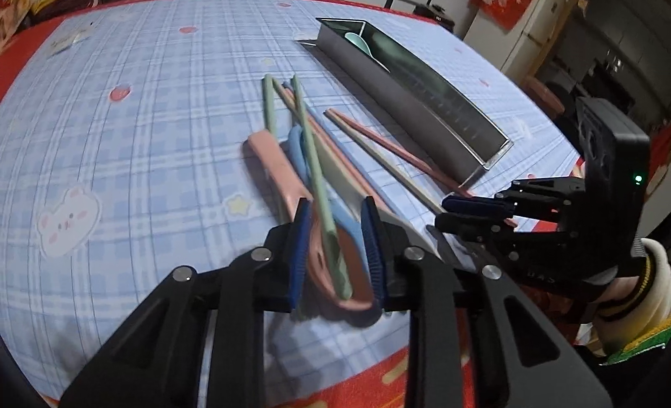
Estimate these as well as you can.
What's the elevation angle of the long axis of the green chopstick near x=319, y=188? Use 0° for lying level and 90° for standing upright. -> 7 degrees
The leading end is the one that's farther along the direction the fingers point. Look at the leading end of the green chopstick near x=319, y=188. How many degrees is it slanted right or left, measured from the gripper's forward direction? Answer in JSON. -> {"direction": "left", "degrees": 13}
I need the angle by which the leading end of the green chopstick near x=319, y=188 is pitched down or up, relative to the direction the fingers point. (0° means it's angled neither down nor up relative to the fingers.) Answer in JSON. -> {"direction": "up", "degrees": 25}
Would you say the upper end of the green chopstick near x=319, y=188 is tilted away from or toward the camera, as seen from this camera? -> away
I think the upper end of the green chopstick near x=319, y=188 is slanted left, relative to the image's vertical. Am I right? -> yes
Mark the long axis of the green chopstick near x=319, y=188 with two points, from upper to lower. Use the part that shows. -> x=295, y=75 and x=346, y=299
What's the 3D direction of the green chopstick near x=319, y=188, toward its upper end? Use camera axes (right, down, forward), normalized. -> x=-0.21, y=-0.79, z=0.57
